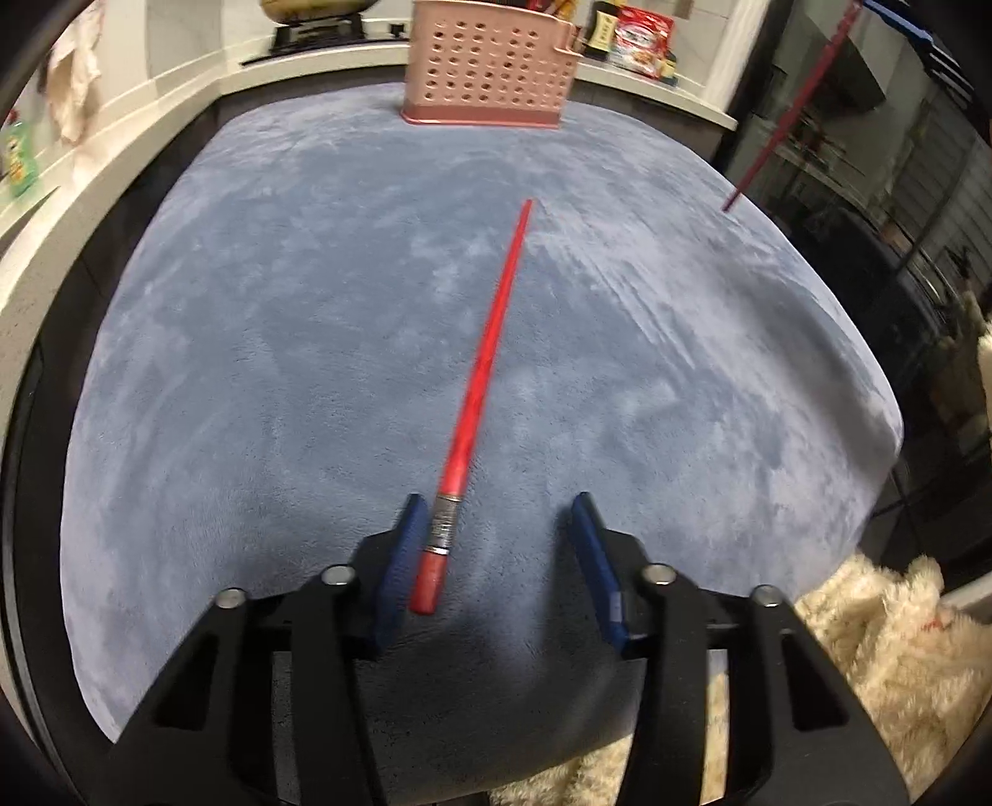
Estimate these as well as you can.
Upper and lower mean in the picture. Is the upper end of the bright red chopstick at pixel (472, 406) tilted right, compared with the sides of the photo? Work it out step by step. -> Ends: upper (530, 199); lower (420, 614)
Result: yes
